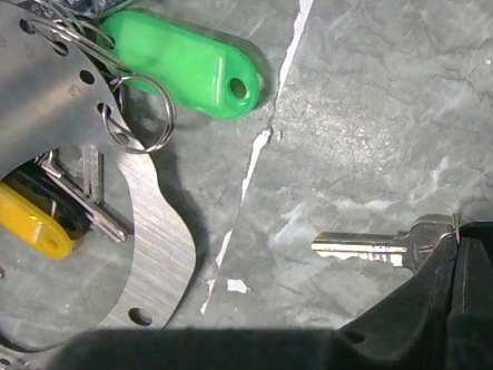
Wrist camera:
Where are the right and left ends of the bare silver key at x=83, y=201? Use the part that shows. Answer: x=123, y=241 and x=38, y=157
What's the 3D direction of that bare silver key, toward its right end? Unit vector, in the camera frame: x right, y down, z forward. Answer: [0.63, 0.77, -0.03]
